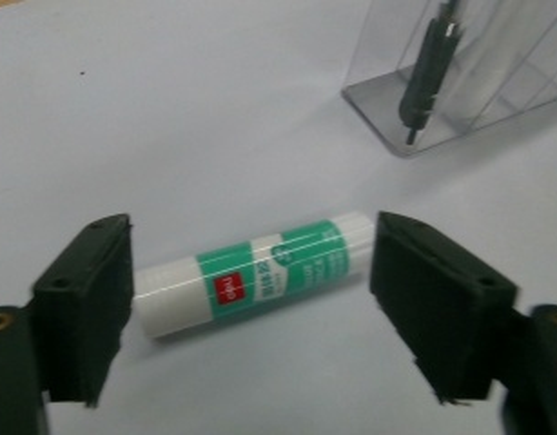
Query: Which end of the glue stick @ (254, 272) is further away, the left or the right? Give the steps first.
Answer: Ends: right (377, 235); left (135, 308)
Axis, left to right (right, down, forward): [0.91, -0.26, 0.33]
Result: The right end
